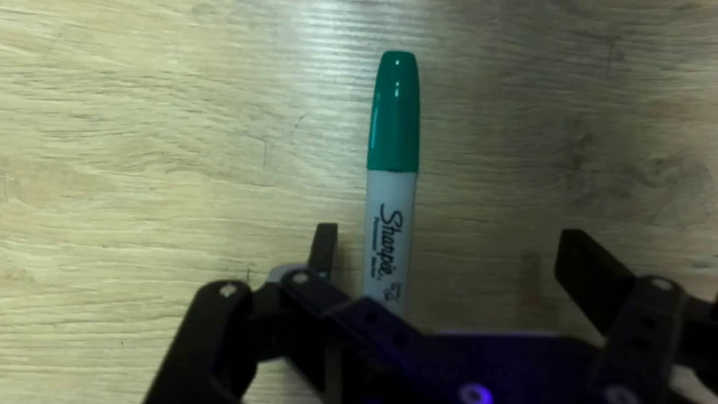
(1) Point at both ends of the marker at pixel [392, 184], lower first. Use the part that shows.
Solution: [385, 314] and [399, 51]
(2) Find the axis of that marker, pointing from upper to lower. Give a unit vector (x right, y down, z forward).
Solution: x=-0.05, y=1.00, z=0.05
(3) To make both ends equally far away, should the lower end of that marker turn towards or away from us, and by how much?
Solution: 0 deg.
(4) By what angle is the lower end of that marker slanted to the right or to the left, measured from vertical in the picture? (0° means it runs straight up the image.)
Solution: Left by 3 deg.
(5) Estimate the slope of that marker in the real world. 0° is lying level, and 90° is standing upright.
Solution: 1 deg.
